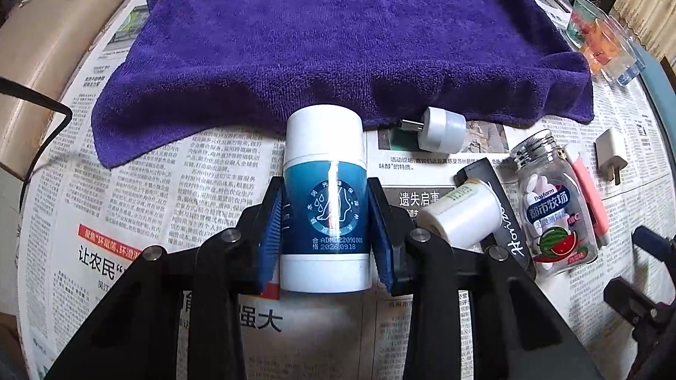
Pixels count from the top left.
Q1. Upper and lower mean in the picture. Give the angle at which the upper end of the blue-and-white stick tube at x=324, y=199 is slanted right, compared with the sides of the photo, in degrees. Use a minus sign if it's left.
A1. 2

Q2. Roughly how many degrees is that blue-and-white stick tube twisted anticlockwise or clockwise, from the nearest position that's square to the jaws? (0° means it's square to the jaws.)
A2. 3 deg clockwise

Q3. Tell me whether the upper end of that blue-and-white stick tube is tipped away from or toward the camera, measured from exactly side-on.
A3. away

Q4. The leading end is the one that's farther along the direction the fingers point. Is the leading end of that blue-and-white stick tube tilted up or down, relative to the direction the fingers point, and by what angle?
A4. 50 deg up

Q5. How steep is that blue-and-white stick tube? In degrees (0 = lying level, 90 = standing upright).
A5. 7 deg

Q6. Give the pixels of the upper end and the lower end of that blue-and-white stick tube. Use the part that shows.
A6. x=328, y=104 and x=320, y=292

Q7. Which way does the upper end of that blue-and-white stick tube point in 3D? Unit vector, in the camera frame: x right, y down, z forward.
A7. x=0.03, y=-0.98, z=0.17

